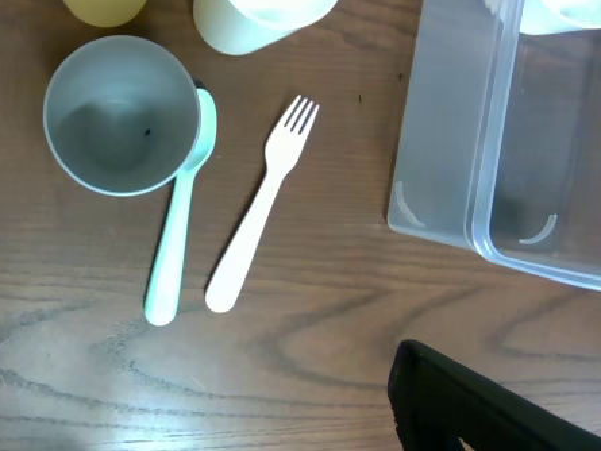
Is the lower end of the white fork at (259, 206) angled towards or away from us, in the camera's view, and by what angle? 7 degrees towards us
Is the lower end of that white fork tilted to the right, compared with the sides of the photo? no
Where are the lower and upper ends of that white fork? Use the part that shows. (213, 310) and (307, 98)
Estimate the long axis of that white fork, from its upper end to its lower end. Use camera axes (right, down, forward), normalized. (-0.39, 0.91, -0.12)
